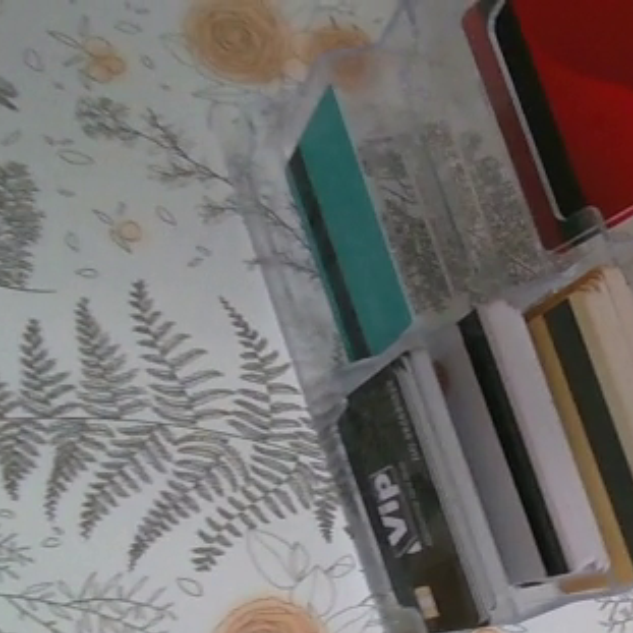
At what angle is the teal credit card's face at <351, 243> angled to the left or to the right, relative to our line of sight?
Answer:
left by 63 degrees
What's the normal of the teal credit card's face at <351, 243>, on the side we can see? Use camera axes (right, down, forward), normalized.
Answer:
x=-0.90, y=0.16, z=-0.40
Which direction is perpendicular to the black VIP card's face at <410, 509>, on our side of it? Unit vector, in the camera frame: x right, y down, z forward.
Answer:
x=-0.85, y=0.12, z=-0.52
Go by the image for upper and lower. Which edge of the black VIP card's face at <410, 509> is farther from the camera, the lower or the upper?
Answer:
lower
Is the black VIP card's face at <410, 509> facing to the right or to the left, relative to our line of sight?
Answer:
left
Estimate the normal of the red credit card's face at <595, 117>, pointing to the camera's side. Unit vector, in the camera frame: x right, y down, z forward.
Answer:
x=-0.68, y=-0.05, z=-0.73
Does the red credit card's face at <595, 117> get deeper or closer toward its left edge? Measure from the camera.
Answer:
deeper
